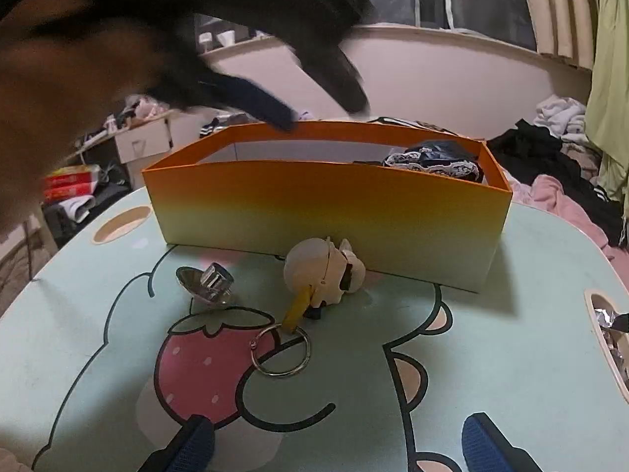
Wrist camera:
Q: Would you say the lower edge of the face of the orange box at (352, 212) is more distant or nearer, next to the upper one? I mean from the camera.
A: more distant
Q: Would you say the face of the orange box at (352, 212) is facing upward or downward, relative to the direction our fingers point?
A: down
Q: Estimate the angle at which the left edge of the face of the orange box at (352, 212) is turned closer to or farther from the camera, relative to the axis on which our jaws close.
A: 16° farther
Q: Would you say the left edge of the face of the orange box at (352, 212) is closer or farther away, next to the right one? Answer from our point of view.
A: farther away
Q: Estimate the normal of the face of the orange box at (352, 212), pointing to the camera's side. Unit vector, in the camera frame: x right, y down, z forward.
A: [-0.32, 0.55, -0.77]
